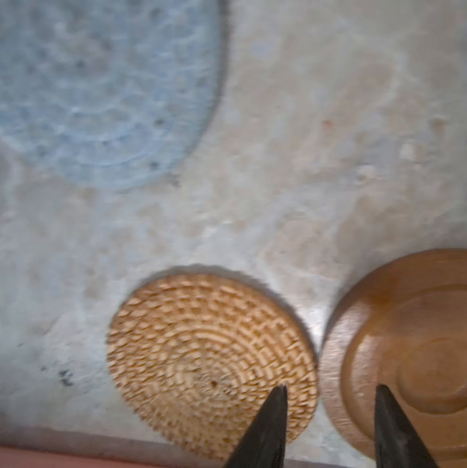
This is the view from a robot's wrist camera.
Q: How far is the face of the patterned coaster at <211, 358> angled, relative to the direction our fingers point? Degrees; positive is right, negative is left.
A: -4
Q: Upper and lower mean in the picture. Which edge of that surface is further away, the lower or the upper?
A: the lower edge
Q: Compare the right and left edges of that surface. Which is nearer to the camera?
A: the right edge
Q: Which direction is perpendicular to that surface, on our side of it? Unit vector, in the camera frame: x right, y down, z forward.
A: [-0.39, 0.30, -0.87]
